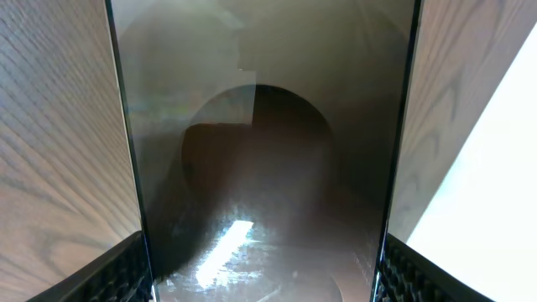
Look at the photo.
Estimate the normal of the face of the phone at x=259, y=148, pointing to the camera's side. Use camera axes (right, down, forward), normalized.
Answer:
(-0.04, 0.28, -0.96)
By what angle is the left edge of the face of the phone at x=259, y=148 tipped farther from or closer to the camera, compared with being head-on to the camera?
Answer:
farther from the camera by 4 deg
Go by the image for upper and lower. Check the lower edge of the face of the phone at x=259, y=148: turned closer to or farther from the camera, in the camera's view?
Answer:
farther from the camera
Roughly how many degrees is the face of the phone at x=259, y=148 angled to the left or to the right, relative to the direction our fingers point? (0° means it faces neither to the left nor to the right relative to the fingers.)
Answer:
to the left by 2 deg
